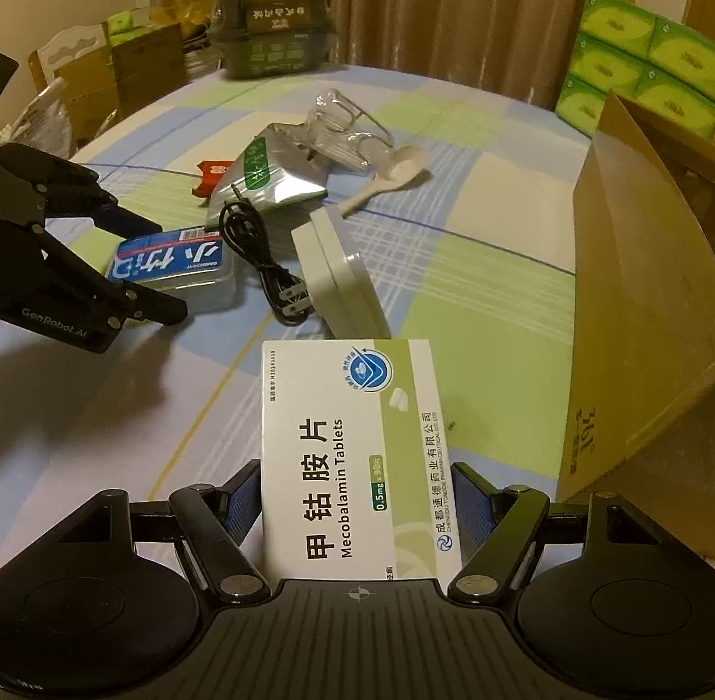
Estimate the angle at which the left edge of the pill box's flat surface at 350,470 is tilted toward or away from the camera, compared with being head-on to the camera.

2 degrees toward the camera

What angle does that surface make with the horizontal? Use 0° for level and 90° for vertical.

6 degrees

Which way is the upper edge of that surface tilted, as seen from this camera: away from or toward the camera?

away from the camera

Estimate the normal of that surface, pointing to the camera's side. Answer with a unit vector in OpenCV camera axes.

[0.05, -0.51, -0.86]

